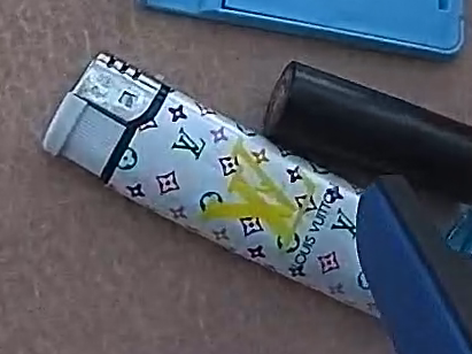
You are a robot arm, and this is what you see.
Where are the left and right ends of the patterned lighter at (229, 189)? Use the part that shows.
(69, 91) and (392, 281)

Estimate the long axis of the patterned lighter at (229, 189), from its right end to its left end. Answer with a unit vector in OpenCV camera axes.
x=-0.85, y=-0.51, z=-0.15

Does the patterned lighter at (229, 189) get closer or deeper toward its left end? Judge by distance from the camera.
closer

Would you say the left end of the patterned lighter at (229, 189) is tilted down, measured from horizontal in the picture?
no

